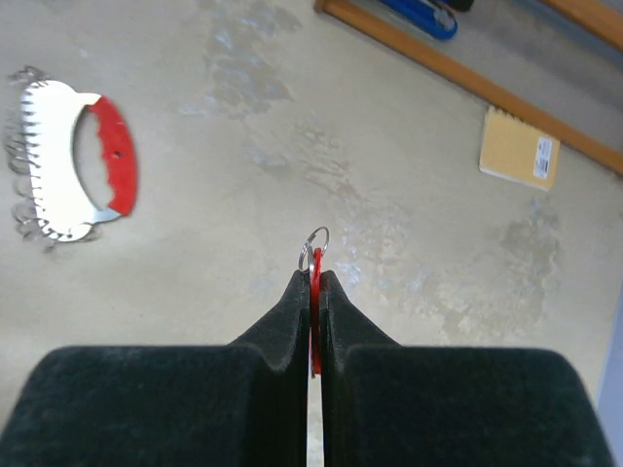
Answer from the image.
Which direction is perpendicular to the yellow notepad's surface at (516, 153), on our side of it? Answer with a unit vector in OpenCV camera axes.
x=0.15, y=-0.07, z=-0.99
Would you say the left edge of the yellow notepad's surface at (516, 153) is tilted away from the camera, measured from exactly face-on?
no
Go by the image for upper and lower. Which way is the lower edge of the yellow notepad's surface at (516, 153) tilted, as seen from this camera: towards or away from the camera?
towards the camera
